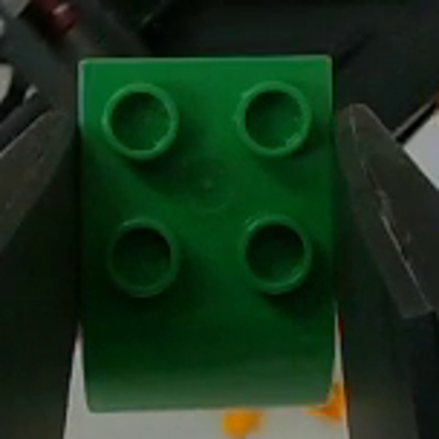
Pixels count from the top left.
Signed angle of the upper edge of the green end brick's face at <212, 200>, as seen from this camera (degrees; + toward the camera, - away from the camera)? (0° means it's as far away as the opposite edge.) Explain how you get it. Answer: Normal (right, down, forward): (0.02, 0.04, -1.00)
Result: 1
